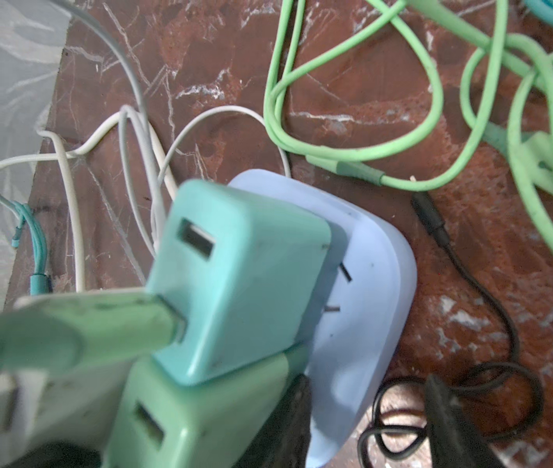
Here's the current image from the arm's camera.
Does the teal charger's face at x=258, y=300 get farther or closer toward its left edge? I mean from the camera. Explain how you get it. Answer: Normal (right, down, forward): x=0.66, y=0.36, z=-0.66
Result: closer
